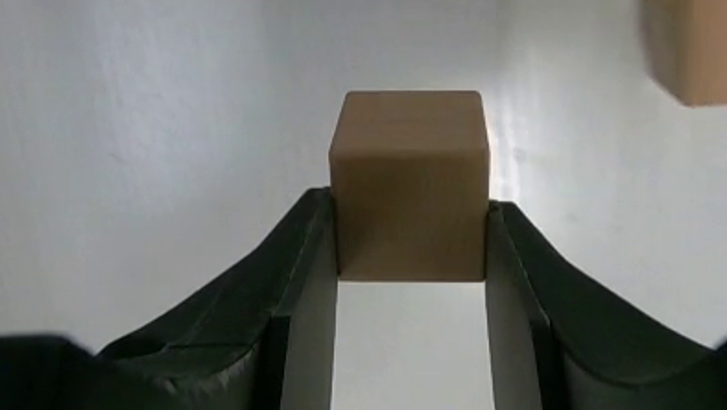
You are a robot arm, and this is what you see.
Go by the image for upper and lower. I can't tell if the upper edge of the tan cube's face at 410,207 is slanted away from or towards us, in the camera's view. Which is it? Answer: Towards
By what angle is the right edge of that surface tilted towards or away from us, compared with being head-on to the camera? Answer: Towards by 3°
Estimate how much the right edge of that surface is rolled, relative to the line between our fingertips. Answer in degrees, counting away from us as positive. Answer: -2
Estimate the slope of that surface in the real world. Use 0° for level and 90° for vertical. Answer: 6°
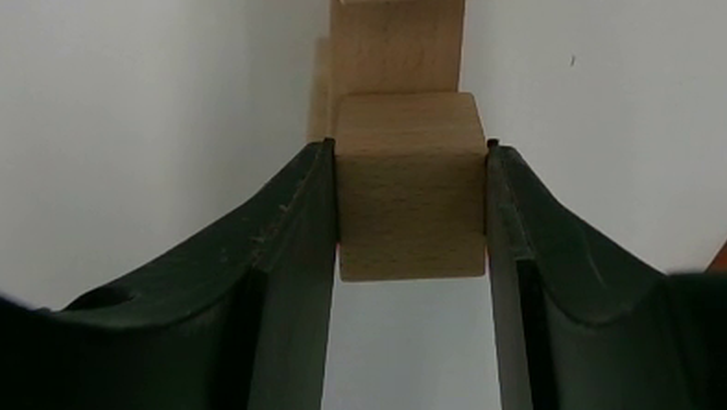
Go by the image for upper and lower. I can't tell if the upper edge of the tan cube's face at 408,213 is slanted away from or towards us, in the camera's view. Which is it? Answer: Towards
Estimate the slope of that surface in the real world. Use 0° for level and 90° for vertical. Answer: 3°
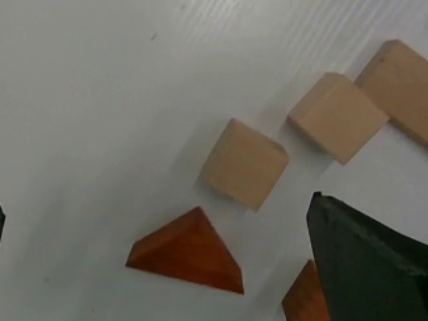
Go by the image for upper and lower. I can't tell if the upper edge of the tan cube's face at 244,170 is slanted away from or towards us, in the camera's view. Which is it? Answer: Towards
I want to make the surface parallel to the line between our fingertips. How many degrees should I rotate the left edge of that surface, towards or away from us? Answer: Turn it towards us by 4°
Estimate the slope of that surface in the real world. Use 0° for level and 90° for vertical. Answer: 1°
